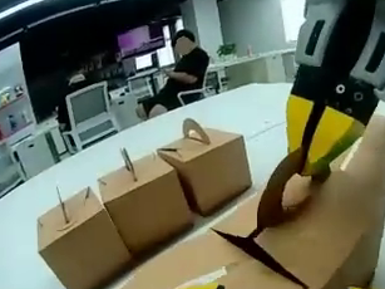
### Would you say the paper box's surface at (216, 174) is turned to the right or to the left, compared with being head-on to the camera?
to the right

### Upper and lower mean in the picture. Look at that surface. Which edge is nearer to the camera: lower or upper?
the upper edge

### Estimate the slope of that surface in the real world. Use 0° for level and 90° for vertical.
90 deg

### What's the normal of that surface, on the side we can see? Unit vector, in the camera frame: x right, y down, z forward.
(0.49, 0.15, -0.86)

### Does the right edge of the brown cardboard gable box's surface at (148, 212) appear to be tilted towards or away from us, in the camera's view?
away from us

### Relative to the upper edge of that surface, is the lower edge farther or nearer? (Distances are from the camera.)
farther

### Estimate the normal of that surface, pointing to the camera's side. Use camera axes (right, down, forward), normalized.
(0.42, 0.17, -0.89)

